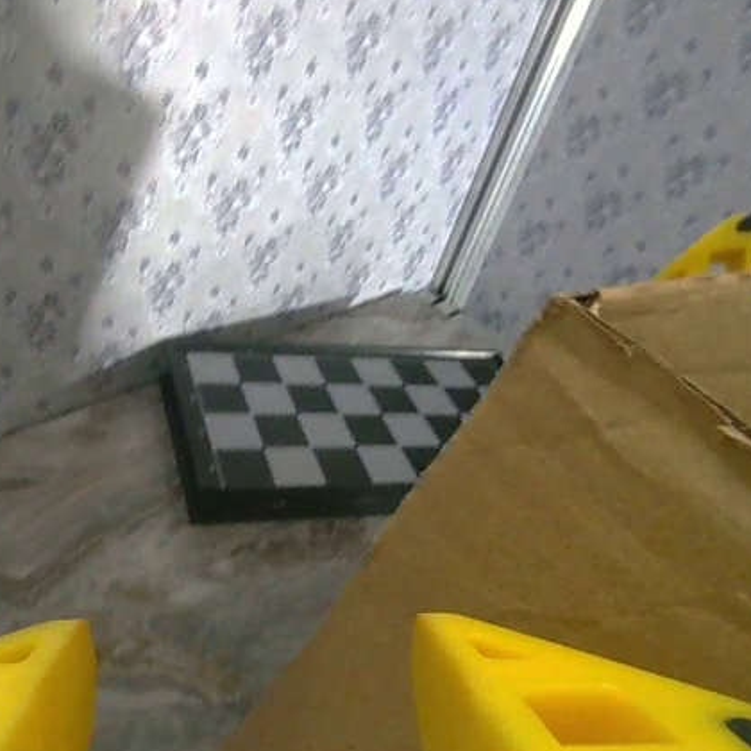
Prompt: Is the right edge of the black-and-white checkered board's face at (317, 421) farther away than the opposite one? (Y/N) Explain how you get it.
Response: Normal (right, down, forward): (0.31, -0.78, -0.55)
Result: Y

